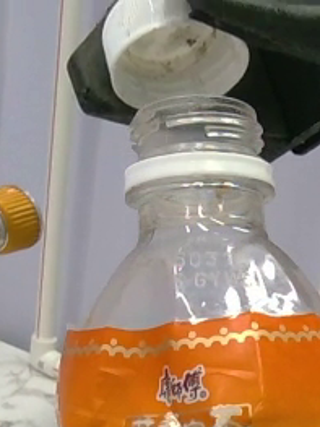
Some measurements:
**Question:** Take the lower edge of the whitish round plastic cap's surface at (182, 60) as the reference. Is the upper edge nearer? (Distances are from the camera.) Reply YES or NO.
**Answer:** YES

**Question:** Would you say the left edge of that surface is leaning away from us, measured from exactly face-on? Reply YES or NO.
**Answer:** NO

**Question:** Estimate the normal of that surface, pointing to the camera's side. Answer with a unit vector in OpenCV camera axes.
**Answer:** [0.26, 0.89, -0.37]

